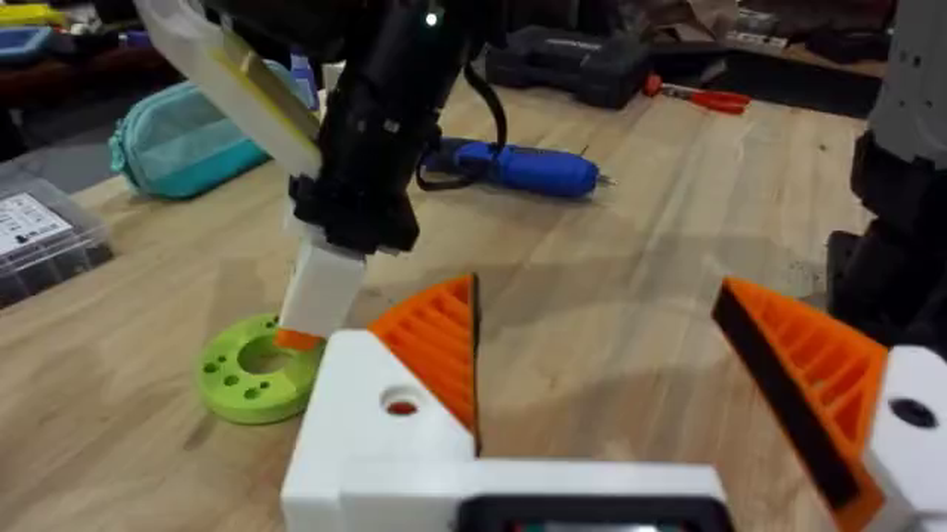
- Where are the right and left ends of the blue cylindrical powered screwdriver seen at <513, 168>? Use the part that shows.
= <603, 185> and <424, 151>
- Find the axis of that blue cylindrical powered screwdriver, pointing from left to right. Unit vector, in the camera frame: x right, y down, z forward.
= x=0.92, y=0.24, z=-0.30
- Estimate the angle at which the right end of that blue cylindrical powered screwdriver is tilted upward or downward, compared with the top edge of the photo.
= 11° down.
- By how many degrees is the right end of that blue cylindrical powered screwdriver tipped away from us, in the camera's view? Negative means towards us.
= -16
